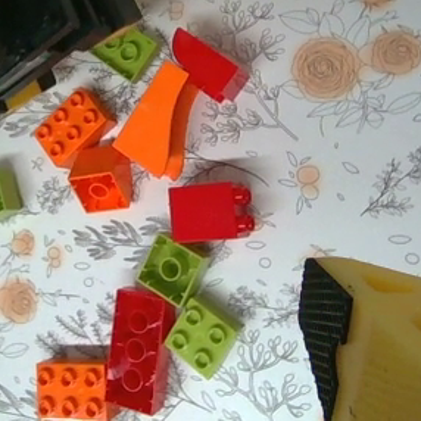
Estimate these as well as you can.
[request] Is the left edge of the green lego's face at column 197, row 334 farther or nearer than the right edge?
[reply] Farther.
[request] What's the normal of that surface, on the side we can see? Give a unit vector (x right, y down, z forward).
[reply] x=-0.25, y=-0.01, z=-0.97
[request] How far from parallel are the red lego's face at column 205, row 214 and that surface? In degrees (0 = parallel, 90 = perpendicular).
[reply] 1 degree.
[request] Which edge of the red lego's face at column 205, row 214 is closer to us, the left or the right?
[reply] Right.
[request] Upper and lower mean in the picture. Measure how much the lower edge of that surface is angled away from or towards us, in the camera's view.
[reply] Towards by 1 degree.
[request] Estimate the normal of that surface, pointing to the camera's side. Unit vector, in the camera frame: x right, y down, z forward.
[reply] x=-0.26, y=-0.02, z=-0.96
